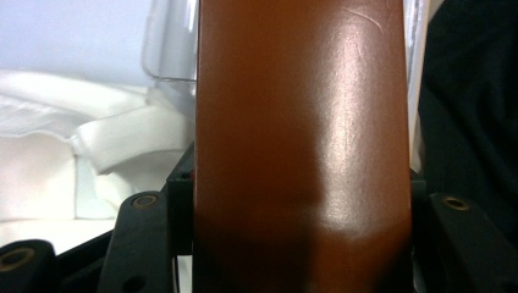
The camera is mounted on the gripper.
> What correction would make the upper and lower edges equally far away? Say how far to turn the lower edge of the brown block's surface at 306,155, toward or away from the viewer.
0 degrees.
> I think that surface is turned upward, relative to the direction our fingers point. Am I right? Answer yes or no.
Yes.
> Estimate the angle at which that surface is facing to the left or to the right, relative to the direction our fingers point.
Left by 2 degrees.
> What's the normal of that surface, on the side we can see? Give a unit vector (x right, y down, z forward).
[-0.04, -0.03, -1.00]
